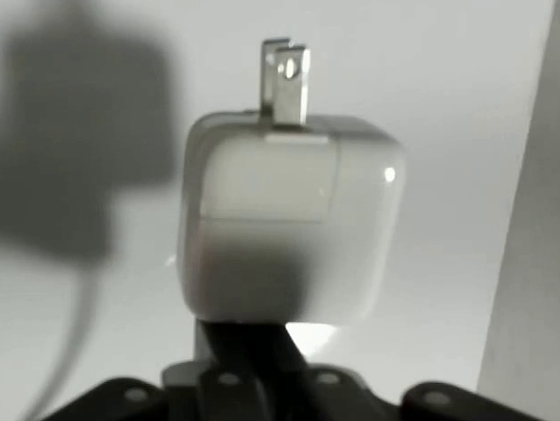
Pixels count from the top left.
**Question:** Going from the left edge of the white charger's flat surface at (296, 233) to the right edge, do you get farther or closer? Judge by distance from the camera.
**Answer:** farther

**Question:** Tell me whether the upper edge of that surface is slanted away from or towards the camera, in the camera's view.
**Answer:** towards

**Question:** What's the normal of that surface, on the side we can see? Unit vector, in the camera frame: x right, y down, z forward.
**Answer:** (0.23, 0.34, -0.91)

